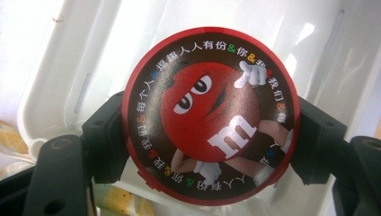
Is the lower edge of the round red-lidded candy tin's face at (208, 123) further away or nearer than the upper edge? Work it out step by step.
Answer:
Normal (right, down, forward): x=-0.01, y=0.08, z=-1.00
Result: Further away
